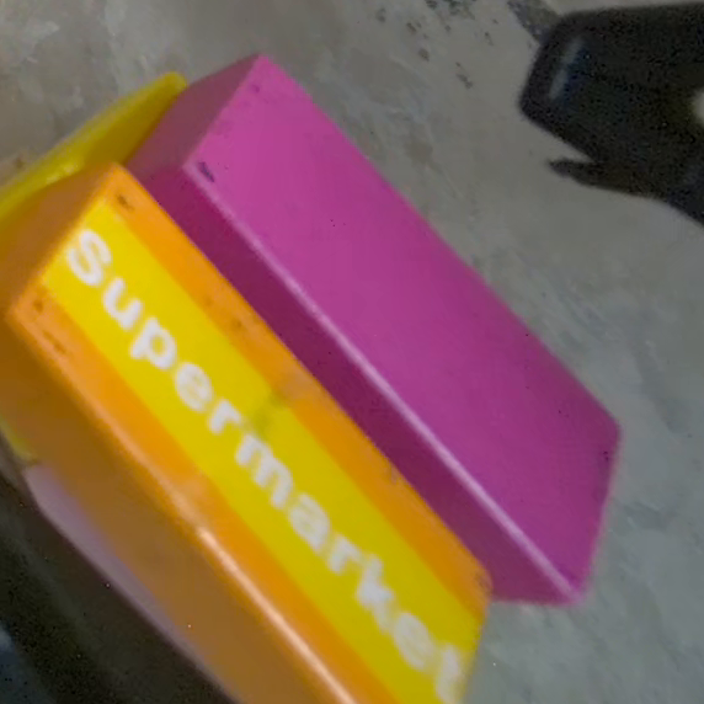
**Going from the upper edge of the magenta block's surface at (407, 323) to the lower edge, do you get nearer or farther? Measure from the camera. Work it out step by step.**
Normal (right, down, forward): [0.79, -0.22, -0.58]
Result: nearer

